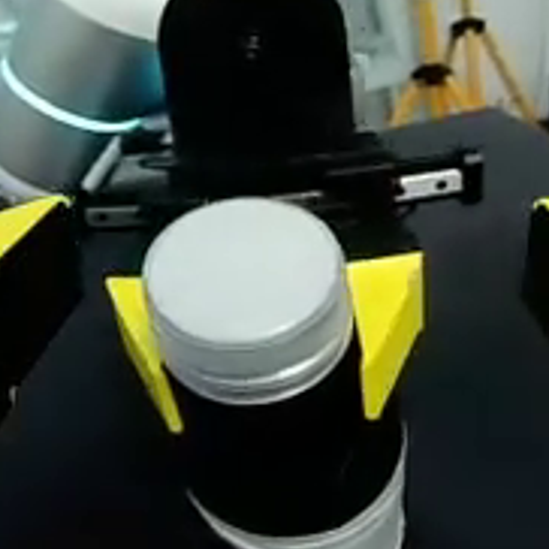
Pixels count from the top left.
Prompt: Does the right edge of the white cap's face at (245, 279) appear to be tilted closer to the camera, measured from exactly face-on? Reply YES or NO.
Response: YES

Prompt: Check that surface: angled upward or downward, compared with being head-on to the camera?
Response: Up

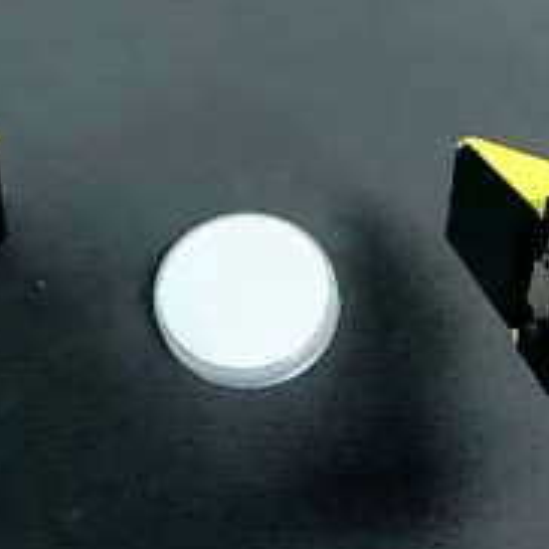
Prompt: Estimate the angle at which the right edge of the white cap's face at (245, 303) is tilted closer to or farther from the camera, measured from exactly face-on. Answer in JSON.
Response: {"direction": "closer", "degrees": 6}

